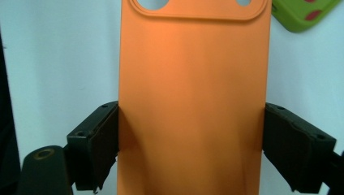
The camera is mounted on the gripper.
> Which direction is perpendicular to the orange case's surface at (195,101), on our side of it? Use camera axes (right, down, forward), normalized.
(0.01, 0.04, -1.00)
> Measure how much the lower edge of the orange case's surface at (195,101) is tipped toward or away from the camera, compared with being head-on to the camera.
4 degrees away
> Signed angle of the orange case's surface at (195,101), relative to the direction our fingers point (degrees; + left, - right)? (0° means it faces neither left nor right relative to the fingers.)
0
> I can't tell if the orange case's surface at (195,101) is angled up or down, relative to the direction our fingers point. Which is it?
Up
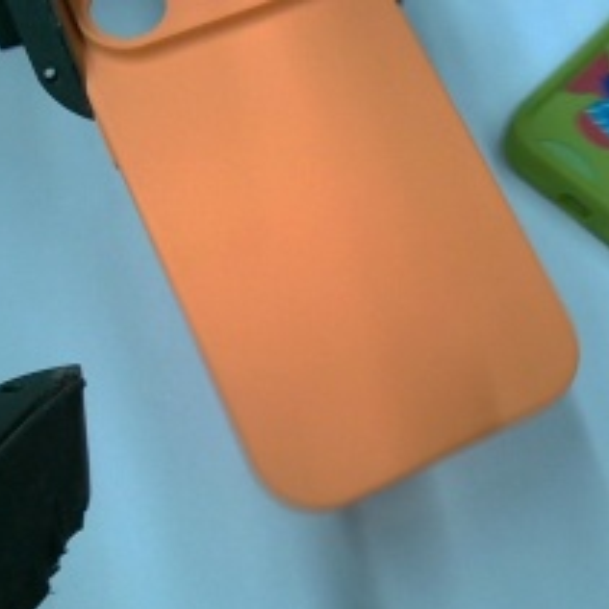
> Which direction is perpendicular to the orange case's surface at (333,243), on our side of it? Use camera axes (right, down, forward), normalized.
(0.11, -0.32, -0.94)
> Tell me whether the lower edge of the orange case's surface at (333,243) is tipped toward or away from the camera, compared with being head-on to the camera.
Toward
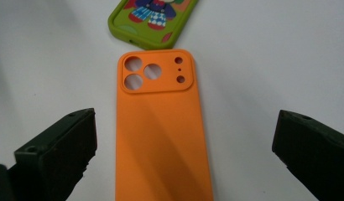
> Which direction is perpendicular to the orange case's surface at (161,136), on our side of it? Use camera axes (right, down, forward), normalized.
(0.00, -0.31, -0.95)
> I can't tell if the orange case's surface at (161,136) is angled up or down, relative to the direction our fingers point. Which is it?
Up
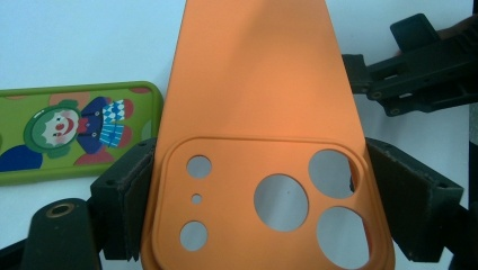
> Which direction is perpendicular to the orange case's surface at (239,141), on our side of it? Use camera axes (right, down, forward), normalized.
(0.03, -0.41, -0.91)
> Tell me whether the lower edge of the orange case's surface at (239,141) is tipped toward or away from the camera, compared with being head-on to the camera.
Toward
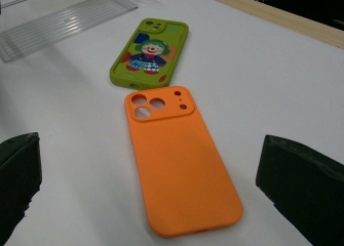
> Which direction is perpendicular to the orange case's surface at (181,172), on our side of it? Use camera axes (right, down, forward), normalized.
(0.09, -0.60, -0.80)
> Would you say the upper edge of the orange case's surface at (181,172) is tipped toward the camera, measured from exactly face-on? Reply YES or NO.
NO
